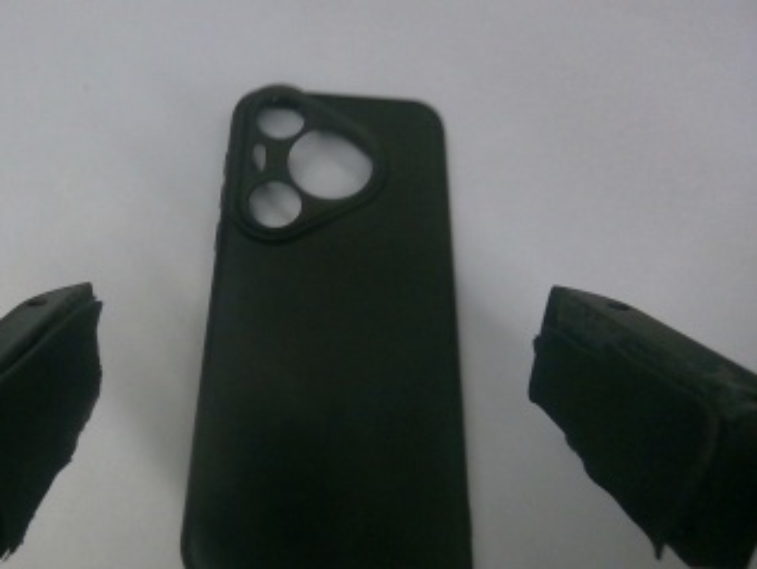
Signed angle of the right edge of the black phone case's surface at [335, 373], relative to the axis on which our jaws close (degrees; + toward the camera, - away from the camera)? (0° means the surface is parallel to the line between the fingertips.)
1

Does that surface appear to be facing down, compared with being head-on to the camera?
no

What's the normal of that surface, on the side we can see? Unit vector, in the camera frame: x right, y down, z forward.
(0.20, -0.36, -0.91)

